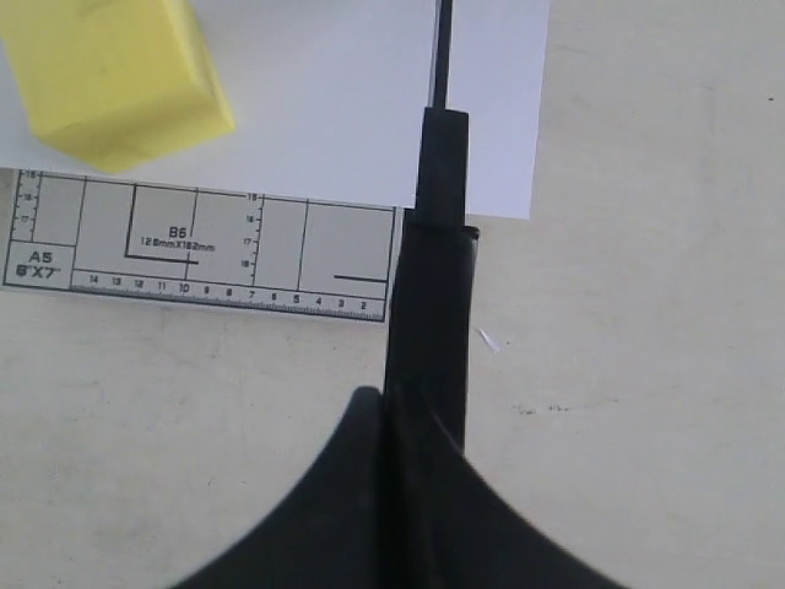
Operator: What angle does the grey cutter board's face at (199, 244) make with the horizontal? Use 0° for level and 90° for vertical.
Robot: 0 degrees
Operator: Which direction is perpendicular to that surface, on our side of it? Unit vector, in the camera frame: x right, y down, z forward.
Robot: (-0.02, -0.03, -1.00)
